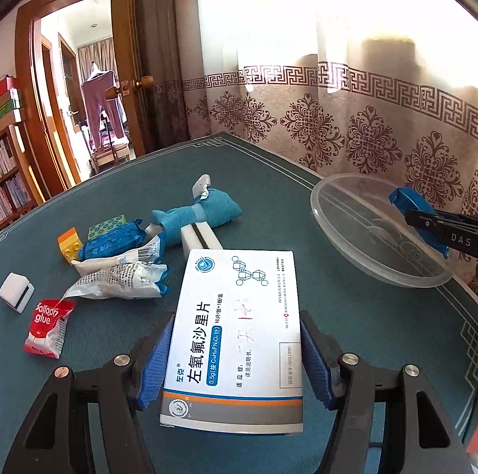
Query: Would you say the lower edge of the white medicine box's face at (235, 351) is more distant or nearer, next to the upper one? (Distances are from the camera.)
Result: Nearer.
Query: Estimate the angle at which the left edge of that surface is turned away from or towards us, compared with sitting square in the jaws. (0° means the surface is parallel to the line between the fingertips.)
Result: Away by 2 deg.
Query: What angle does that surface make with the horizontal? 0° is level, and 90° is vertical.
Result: 5 deg.
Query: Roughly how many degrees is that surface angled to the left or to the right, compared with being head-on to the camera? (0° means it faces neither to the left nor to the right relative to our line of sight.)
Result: Left by 1 deg.
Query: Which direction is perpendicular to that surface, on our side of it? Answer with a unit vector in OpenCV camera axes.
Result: x=-0.01, y=-0.69, z=-0.72
